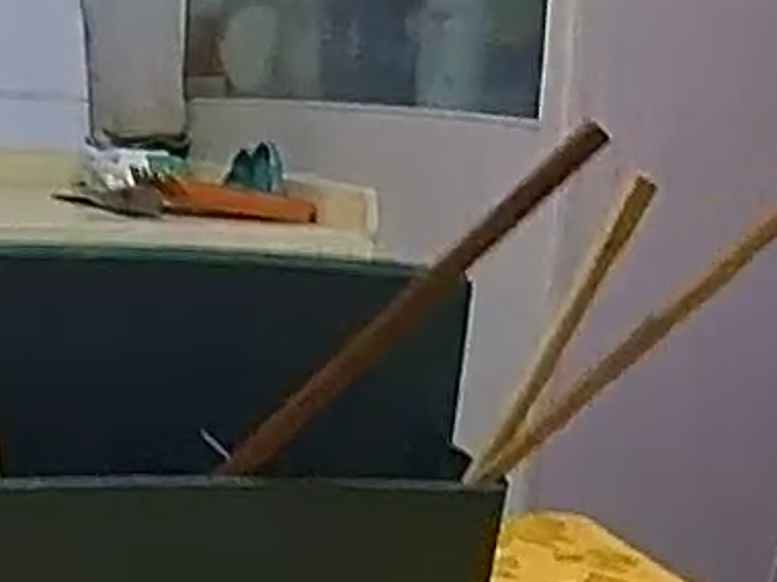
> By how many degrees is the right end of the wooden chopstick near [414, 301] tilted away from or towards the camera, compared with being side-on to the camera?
4 degrees towards the camera
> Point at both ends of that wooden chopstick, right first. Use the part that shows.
[601, 127] and [227, 479]
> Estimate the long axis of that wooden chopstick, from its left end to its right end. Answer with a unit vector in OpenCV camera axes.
(0.71, -0.69, -0.08)
